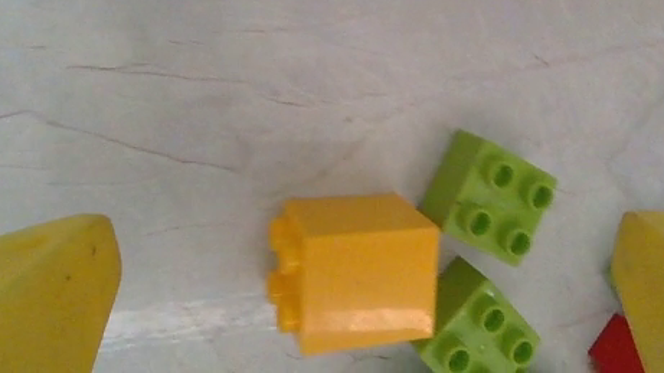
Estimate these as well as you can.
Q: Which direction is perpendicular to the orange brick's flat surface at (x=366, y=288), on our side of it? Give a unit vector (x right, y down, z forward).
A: [0.25, 0.28, -0.93]
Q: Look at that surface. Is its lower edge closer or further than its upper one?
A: further
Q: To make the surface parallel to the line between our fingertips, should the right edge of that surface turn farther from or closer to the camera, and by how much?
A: turn it 18 degrees closer to the camera
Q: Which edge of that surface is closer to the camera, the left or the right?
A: left
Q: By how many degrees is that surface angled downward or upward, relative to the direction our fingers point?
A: 25 degrees up
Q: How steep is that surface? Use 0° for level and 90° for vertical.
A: 1 degree
